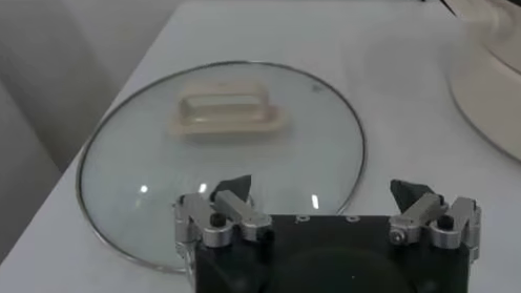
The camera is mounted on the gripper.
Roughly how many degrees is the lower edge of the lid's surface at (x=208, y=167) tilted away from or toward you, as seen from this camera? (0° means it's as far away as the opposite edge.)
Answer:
41 degrees toward
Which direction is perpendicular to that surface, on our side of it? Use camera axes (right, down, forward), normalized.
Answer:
(-0.06, -0.68, -0.73)
